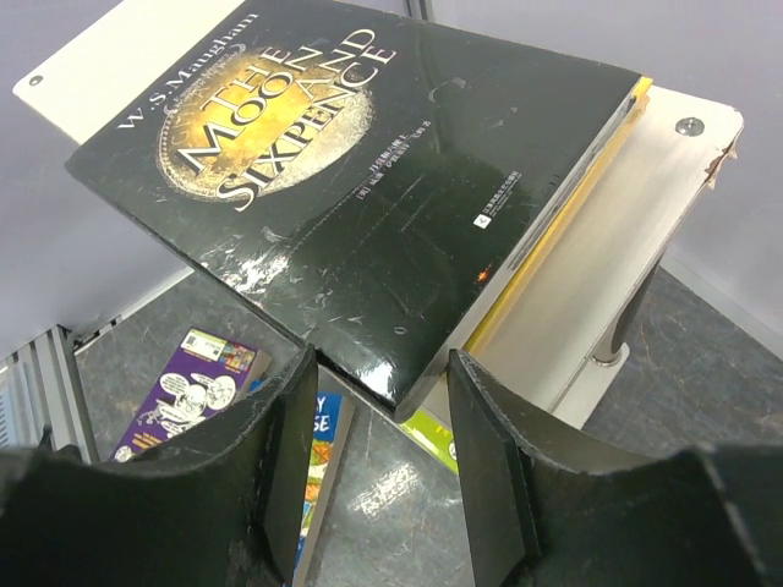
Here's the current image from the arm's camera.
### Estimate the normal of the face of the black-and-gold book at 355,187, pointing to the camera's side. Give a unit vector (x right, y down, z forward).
(-0.18, -0.48, -0.86)

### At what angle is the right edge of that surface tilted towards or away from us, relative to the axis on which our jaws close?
towards us by 11°

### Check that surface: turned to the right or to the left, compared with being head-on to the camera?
to the left

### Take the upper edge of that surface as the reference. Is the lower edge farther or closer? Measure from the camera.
closer

